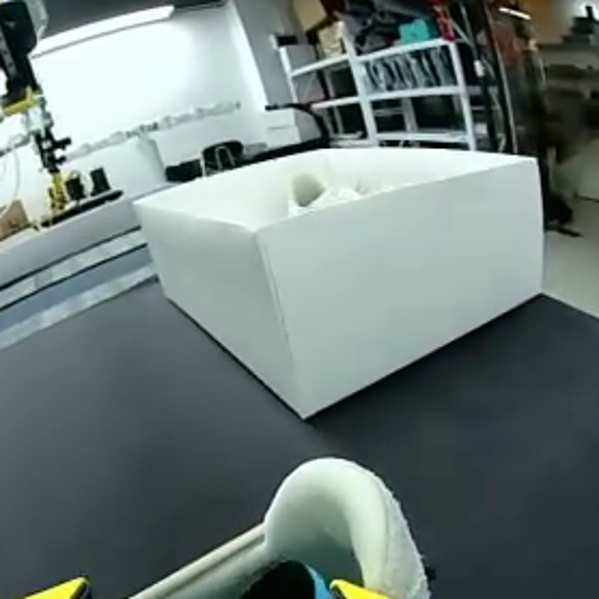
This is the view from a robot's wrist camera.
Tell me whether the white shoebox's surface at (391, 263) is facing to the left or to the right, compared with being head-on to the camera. right
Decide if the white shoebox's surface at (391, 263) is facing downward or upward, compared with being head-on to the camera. down
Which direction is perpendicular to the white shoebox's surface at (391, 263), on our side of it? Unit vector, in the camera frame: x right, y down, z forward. [0.51, 0.31, -0.80]
